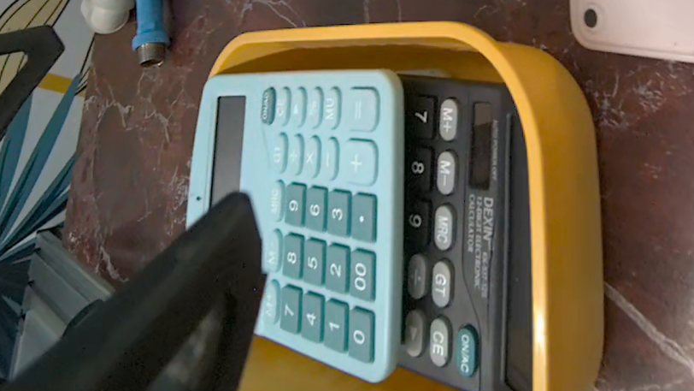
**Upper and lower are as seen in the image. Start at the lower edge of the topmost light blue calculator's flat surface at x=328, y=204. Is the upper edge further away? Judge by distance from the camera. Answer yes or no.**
no

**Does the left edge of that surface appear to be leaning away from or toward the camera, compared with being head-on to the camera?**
away

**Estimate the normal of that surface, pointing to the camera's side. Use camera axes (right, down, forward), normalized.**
x=-0.78, y=0.13, z=-0.62

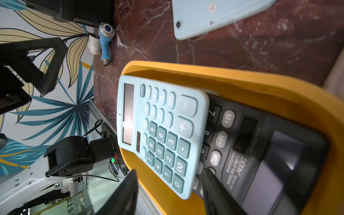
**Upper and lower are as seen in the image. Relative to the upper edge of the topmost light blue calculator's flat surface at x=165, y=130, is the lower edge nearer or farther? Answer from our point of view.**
farther

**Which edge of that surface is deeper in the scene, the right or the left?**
left

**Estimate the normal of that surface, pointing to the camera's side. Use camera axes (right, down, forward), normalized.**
x=-0.67, y=0.10, z=-0.74

